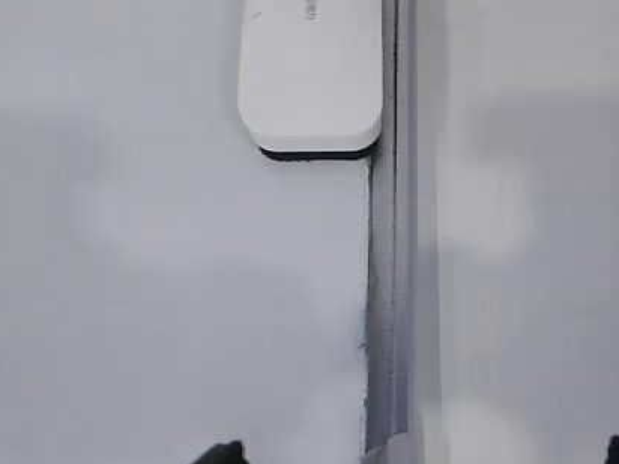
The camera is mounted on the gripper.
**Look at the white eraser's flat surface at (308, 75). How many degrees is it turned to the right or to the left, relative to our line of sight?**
To the left by 10 degrees.

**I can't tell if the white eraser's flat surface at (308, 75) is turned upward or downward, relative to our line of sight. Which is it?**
Upward.

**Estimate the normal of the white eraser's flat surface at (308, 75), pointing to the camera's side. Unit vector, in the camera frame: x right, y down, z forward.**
(-0.15, -0.39, -0.91)

